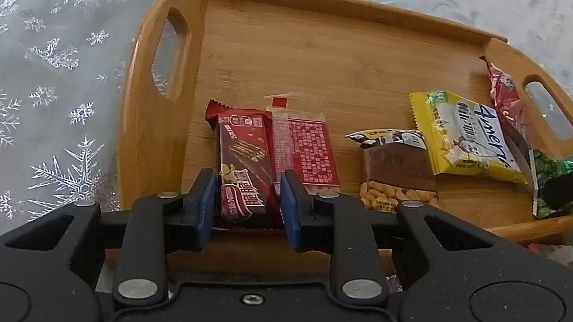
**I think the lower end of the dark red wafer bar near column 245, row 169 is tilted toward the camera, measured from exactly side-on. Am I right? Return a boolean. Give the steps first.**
Ends: lower column 249, row 231; upper column 242, row 107
Axis, upper to lower (right, down, forward): (0.12, 0.76, -0.63)
Result: true

